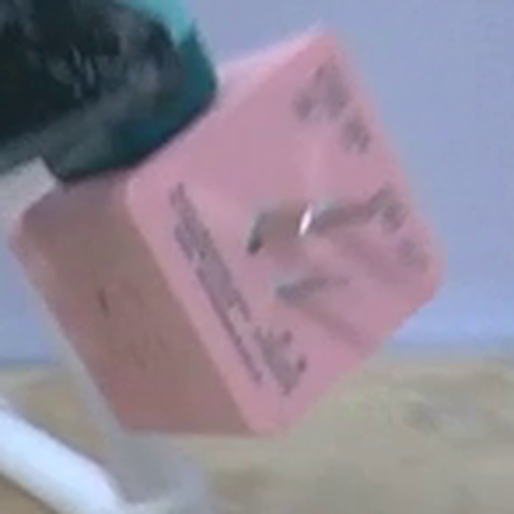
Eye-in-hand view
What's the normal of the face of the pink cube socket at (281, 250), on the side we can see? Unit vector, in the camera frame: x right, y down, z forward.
[0.56, -0.05, -0.83]
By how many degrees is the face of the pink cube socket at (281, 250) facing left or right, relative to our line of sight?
35 degrees right
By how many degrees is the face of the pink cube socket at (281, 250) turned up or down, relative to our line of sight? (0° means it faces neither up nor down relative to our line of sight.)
4 degrees up
